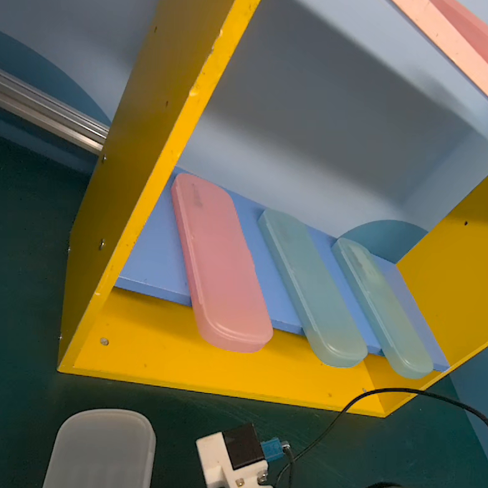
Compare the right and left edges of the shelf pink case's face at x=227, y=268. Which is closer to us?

left

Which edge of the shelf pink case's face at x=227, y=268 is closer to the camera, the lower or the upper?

lower

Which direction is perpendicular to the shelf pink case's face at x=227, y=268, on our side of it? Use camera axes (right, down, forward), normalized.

[0.51, -0.66, -0.54]

